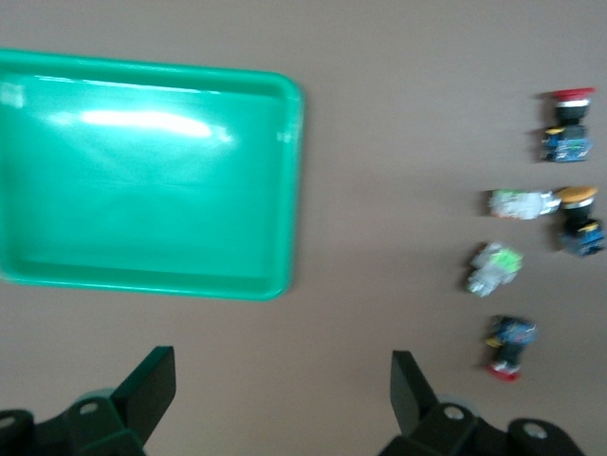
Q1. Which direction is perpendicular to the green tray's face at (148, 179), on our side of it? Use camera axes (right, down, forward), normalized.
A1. (0.02, 0.21, -0.98)

